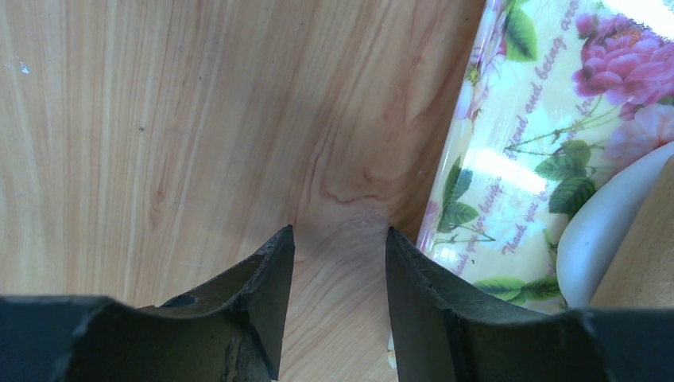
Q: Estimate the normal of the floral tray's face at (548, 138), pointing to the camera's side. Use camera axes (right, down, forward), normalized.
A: (-0.13, 0.47, -0.87)
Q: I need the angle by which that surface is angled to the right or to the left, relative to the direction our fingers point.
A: 7 deg to the left
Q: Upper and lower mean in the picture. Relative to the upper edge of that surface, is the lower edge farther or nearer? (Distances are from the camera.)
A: farther
